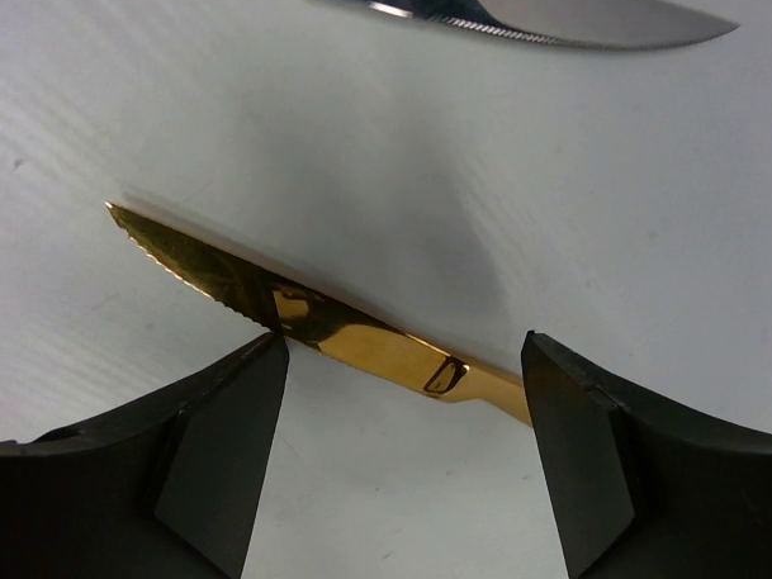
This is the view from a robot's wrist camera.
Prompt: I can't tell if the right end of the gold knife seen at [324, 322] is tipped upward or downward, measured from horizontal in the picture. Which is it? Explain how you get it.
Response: Ends: right [534, 414]; left [97, 221]
Result: Down

